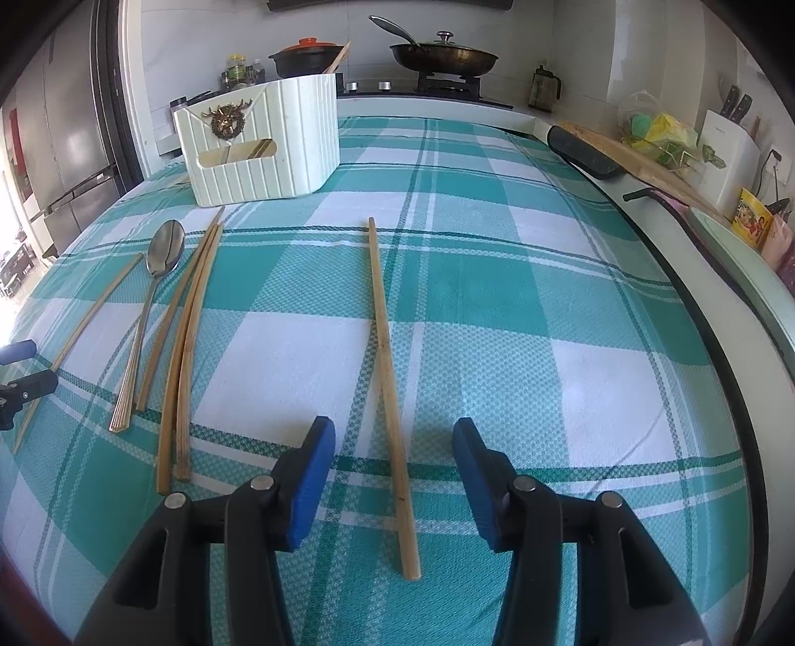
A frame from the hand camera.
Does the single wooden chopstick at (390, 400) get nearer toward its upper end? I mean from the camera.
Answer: No.
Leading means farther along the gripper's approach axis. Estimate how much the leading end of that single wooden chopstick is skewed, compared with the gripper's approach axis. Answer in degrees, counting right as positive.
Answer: -7
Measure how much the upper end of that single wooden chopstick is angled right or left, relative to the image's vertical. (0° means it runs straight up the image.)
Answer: Left by 7°.
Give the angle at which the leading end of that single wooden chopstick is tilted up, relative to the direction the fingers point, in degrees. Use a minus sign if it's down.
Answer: 36
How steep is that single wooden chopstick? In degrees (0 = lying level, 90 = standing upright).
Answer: 1°.
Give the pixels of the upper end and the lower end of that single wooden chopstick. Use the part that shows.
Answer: (370, 217) and (412, 580)
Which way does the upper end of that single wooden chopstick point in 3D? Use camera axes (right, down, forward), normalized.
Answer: x=-0.12, y=-0.73, z=0.68
